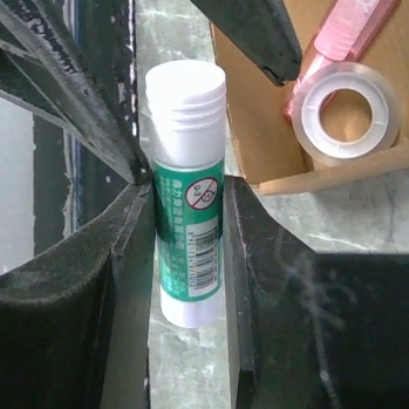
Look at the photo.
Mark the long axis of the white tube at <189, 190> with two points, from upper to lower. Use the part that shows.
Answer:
<189, 60> and <190, 327>
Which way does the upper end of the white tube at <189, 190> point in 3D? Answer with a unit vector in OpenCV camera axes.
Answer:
x=0.01, y=-0.78, z=-0.63
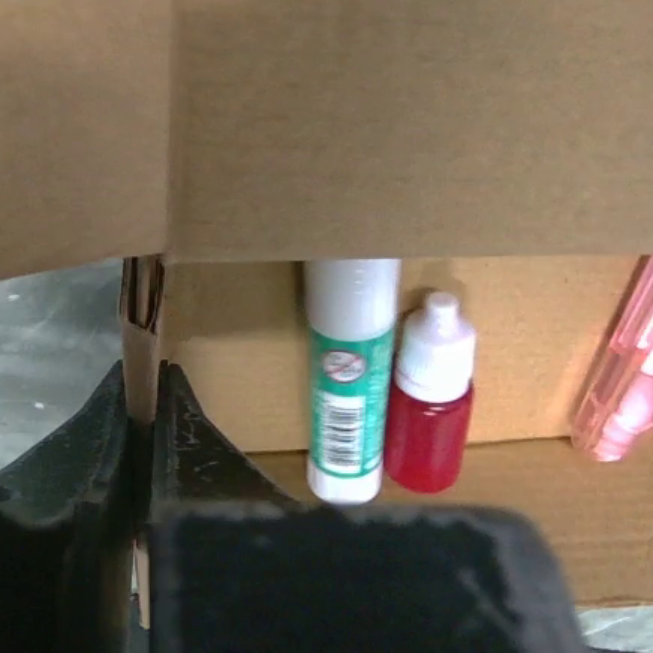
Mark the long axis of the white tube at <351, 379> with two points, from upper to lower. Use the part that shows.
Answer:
<357, 259> and <344, 504>
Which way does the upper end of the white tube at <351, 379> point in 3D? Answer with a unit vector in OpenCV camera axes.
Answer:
x=0.02, y=-0.81, z=-0.59
